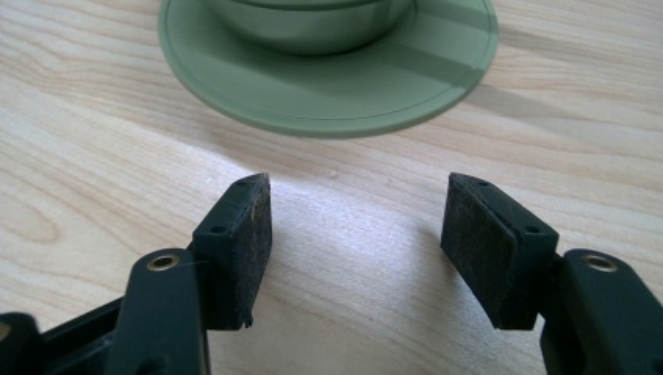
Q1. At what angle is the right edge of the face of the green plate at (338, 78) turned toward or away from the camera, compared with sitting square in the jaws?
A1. 0 degrees

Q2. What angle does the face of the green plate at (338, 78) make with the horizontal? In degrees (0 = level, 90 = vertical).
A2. 1 degree

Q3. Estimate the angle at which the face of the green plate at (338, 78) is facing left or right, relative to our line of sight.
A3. Right by 3 degrees

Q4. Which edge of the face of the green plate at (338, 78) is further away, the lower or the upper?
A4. Upper

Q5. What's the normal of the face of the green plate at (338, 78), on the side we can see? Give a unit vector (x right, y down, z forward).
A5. [0.02, -0.48, -0.88]

